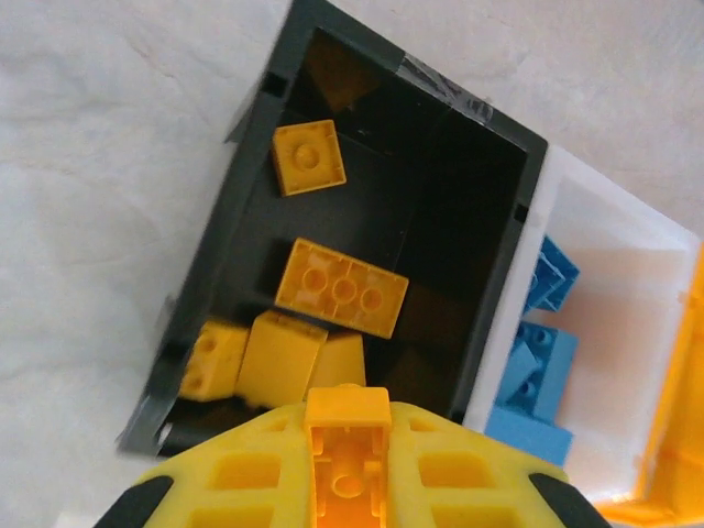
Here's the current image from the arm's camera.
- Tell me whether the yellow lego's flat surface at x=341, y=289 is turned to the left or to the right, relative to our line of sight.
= Right.
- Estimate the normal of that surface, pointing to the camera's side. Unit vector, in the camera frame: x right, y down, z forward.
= (0.38, 0.04, -0.93)
